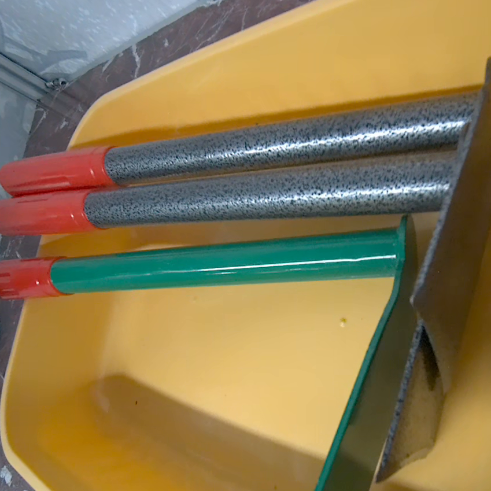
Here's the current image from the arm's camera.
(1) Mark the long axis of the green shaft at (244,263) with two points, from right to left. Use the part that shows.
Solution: (403,251) and (50,278)
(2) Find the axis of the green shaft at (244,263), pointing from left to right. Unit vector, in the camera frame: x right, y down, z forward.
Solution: [0.83, -0.09, -0.55]
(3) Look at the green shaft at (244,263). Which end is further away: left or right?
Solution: Left.
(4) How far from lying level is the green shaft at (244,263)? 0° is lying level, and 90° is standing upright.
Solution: 11 degrees.
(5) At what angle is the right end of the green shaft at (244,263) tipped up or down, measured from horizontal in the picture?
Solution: 4 degrees up.
